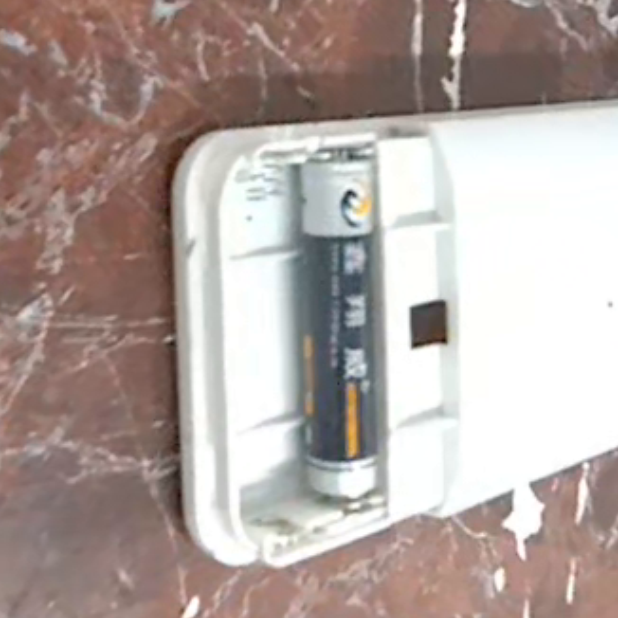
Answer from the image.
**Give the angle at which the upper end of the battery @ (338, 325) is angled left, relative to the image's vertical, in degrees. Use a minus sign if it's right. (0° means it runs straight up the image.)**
2

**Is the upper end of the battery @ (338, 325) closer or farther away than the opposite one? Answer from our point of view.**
Closer

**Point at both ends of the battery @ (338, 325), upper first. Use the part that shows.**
(332, 155) and (344, 501)

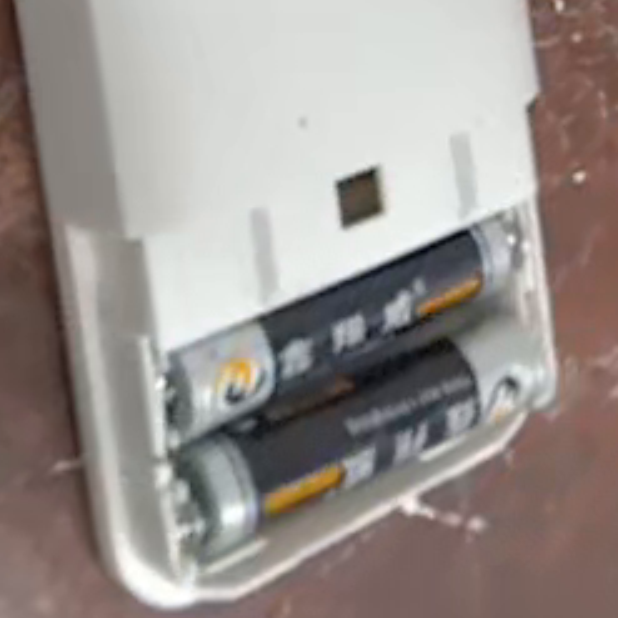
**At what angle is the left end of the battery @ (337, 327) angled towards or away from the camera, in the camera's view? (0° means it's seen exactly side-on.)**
Towards the camera by 37°

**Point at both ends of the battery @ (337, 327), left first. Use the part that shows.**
(161, 405) and (513, 248)

